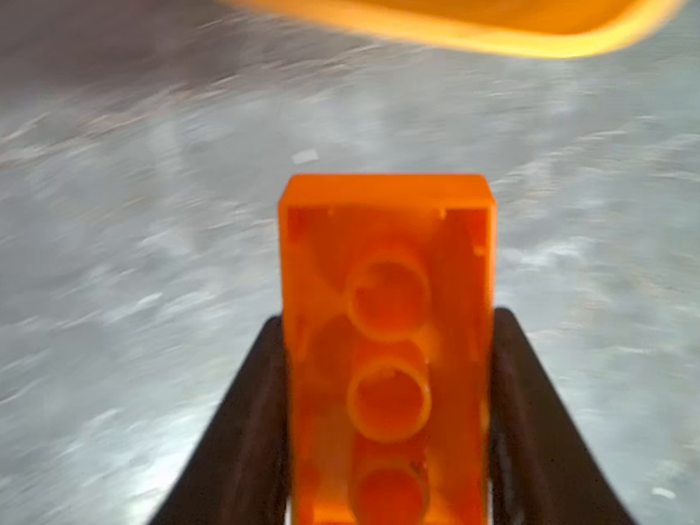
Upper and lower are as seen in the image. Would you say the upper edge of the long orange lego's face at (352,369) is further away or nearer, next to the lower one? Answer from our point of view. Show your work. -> Normal (right, down, forward): (-0.15, 0.36, -0.92)
Result: Nearer.
